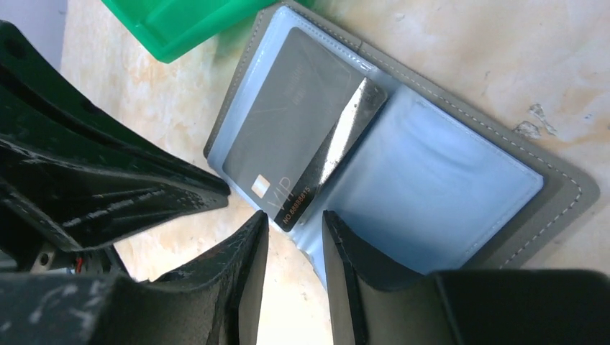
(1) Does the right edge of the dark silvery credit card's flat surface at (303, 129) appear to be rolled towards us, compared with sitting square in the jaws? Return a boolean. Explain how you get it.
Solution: Normal (right, down, forward): (-0.54, 0.08, -0.84)
Line between the fingertips: (1.00, 0.01, 0.01)
Result: True
